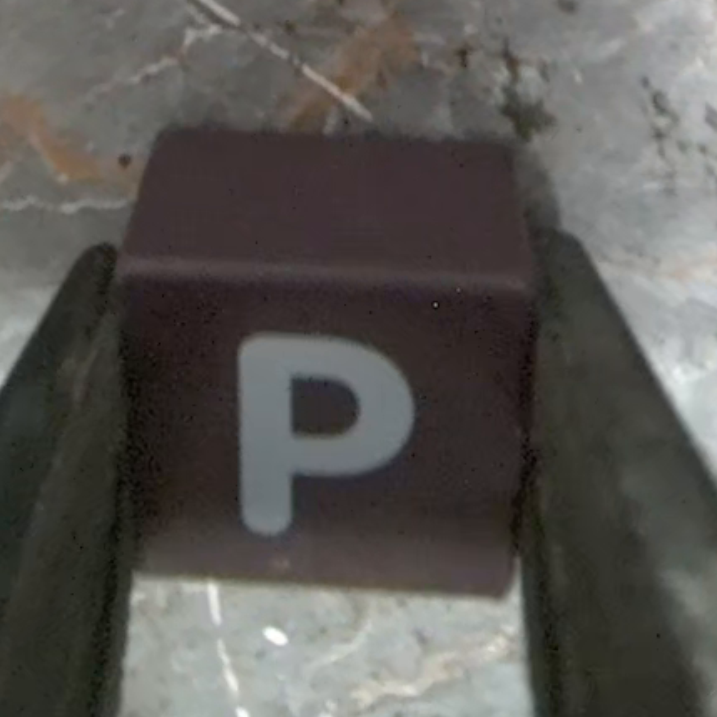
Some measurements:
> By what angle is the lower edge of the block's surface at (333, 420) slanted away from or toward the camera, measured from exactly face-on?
Away by 47°
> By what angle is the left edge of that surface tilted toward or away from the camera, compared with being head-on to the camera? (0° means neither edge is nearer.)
Away by 5°
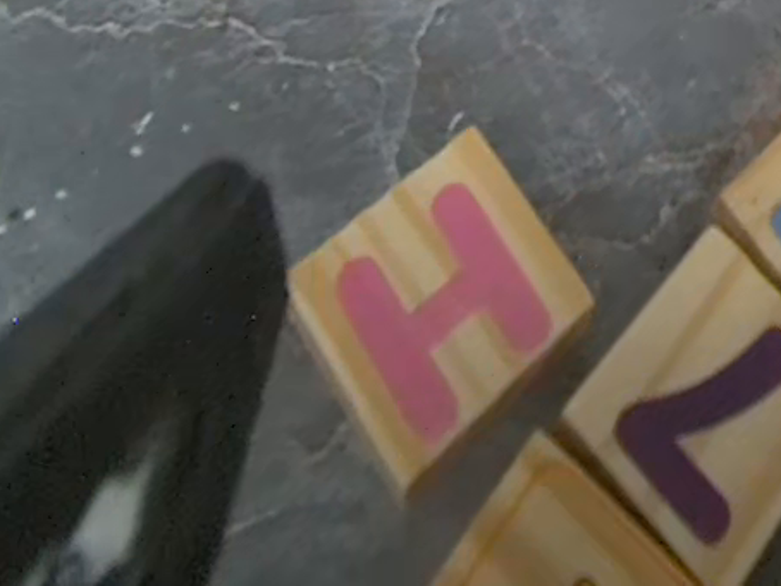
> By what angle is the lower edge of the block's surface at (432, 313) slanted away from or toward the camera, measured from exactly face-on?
Toward by 17°
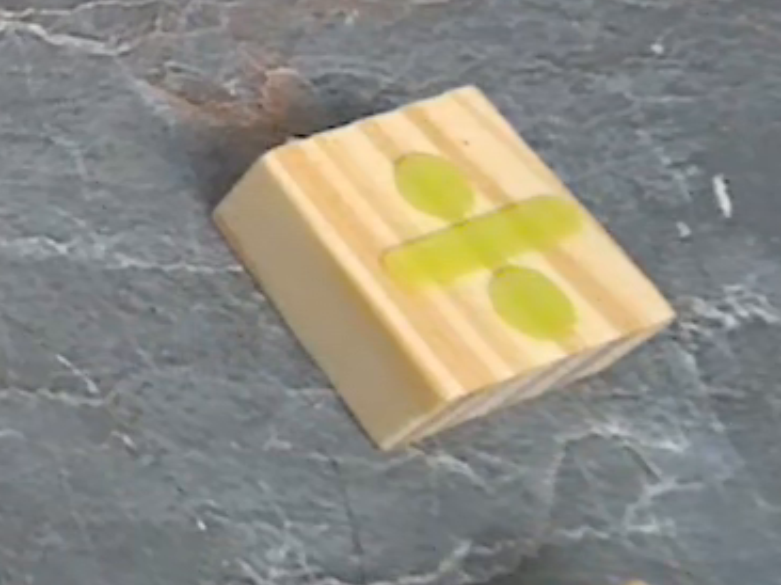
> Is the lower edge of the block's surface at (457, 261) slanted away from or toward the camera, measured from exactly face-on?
Toward
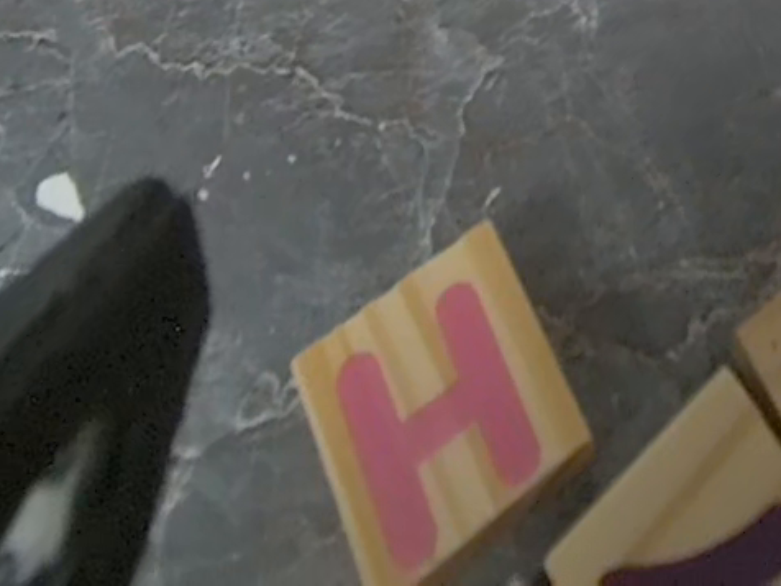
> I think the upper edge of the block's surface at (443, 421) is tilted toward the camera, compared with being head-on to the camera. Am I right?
No
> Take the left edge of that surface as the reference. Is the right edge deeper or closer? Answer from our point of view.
Closer
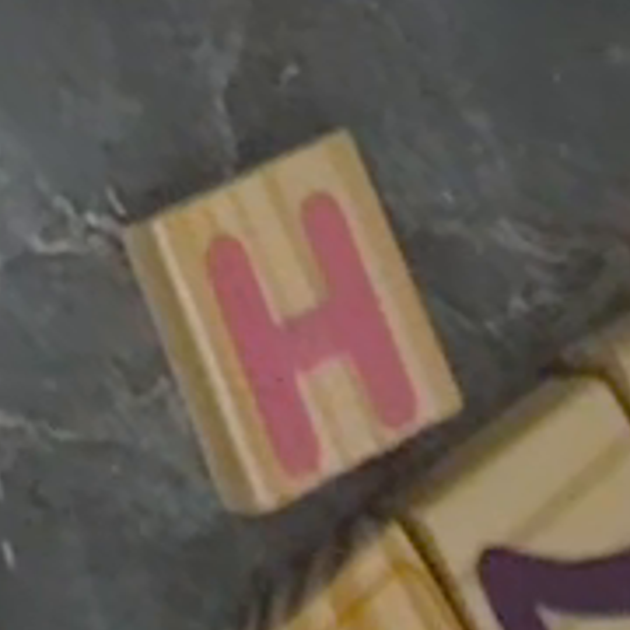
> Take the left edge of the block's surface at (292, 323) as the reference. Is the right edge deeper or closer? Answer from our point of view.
Deeper
